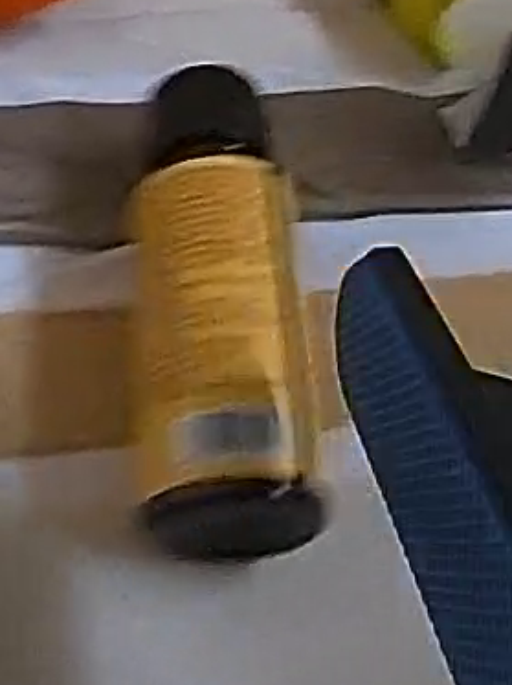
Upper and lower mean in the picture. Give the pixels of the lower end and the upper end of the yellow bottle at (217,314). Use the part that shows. (231,563) and (197,65)
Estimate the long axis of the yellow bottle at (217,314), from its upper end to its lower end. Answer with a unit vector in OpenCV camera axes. (0.08, 0.87, -0.49)
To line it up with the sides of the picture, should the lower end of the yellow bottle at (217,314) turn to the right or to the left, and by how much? turn it 4 deg left
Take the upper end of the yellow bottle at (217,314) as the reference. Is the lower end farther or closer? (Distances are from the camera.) closer
